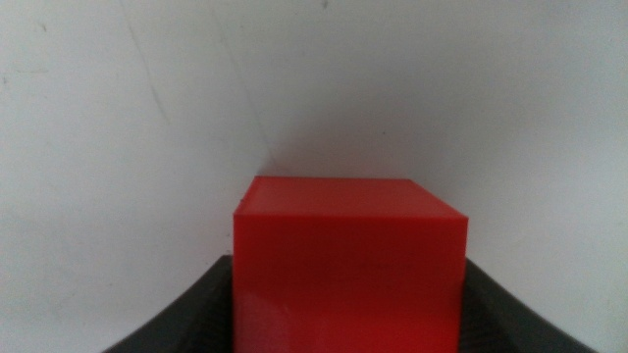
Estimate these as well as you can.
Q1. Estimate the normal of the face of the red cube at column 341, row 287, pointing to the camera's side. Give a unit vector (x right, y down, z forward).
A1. (0.06, 0.14, -0.99)

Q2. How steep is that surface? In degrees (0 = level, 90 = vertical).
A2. 2 deg

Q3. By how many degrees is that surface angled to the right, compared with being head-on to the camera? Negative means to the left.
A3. 7

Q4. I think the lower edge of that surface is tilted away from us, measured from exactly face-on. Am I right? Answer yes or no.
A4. yes

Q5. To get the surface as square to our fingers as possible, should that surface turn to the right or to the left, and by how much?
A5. turn it 4 deg to the left

